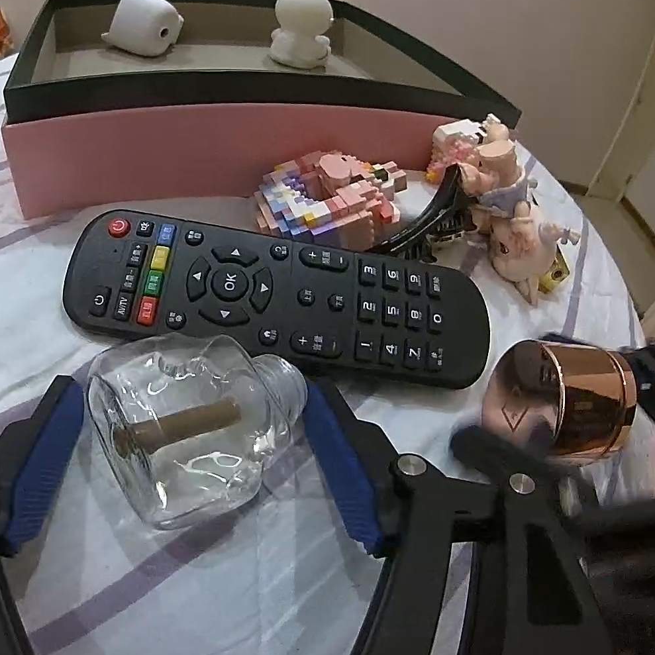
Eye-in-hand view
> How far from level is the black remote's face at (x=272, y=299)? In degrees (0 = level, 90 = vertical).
14°
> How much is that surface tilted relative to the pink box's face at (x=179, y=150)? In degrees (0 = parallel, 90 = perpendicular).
76°
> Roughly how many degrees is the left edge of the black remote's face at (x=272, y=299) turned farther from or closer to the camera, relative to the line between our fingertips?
farther from the camera by 3°
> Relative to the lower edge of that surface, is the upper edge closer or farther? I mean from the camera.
farther
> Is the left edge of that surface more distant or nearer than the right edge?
nearer
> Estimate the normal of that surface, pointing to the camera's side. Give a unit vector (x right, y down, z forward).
[0.27, -0.34, -0.90]
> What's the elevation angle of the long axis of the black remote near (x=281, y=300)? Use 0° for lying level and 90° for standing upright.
2°
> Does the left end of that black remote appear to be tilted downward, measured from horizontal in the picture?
no
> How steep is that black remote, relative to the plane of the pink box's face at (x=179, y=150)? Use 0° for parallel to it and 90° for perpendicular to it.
27°
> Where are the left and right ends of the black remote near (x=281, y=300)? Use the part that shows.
(x=70, y=252) and (x=489, y=346)
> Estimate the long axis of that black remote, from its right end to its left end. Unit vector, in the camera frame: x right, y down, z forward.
[-0.96, -0.21, -0.20]
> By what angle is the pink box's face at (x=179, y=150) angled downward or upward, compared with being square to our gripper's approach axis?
downward by 33°
